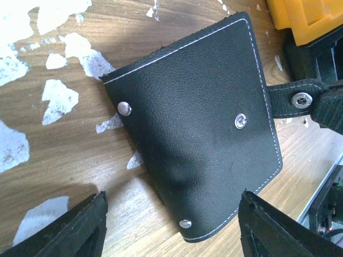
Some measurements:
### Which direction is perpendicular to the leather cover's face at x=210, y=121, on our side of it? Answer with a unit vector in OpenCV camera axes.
(0.45, 0.18, -0.87)

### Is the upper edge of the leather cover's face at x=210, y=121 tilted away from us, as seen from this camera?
no

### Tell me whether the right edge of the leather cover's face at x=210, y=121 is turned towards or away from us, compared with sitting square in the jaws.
away from us

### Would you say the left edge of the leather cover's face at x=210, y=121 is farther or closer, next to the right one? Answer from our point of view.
closer

